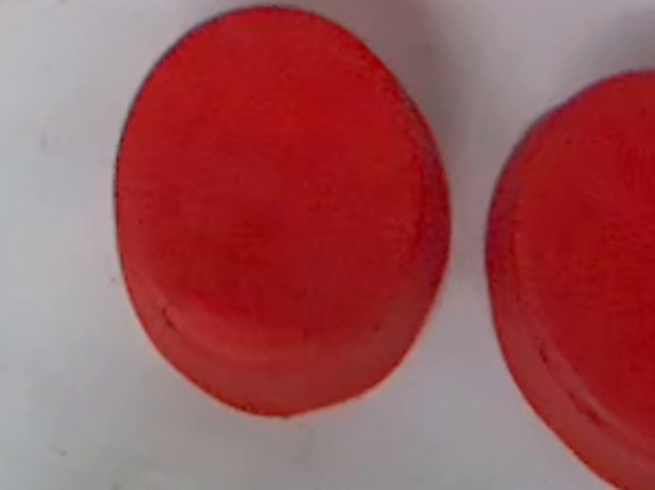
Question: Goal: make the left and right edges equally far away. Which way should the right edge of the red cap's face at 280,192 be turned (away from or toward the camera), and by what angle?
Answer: turn it 4 degrees away from the camera

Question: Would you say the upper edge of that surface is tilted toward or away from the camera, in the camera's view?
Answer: away from the camera

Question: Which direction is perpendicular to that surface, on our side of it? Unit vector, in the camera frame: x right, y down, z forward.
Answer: x=-0.04, y=-0.14, z=-0.99

